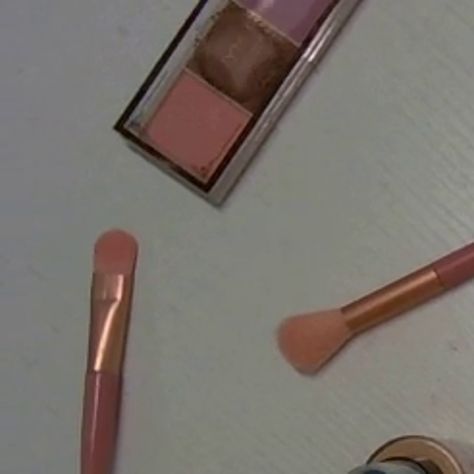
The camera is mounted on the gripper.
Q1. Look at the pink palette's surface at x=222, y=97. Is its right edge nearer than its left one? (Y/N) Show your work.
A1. Normal (right, down, forward): [-0.48, -0.27, -0.83]
Result: Y

